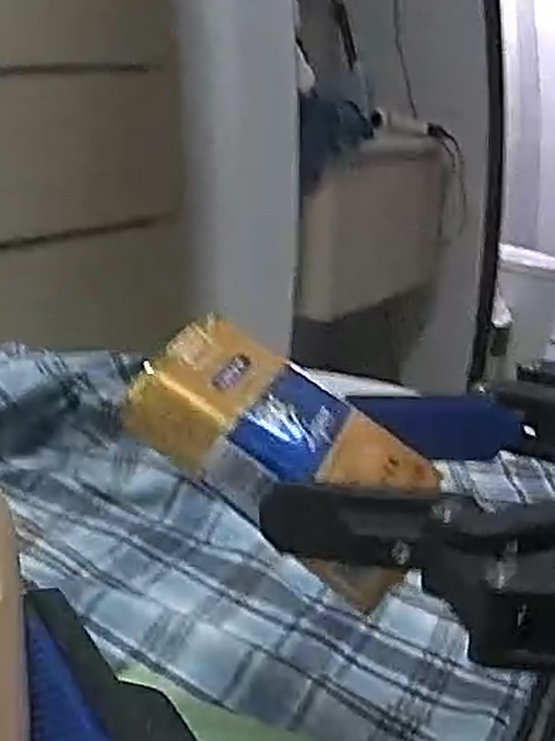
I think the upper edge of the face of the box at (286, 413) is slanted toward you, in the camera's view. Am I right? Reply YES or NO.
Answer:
NO
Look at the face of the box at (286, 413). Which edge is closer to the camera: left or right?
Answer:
the left edge
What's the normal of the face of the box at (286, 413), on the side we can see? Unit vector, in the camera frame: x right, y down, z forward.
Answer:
x=0.48, y=-0.74, z=-0.47
